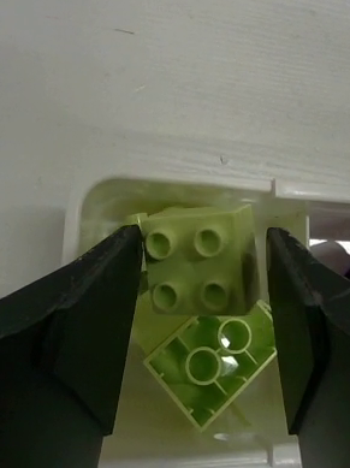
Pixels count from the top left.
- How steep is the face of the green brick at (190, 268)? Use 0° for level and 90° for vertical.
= 21°
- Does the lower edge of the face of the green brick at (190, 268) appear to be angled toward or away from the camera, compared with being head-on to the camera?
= away
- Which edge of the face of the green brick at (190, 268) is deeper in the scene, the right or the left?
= left
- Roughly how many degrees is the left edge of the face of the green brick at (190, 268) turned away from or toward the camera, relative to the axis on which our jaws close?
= 3° away
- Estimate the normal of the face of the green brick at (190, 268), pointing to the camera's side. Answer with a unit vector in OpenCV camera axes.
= (-0.17, 0.09, -0.98)
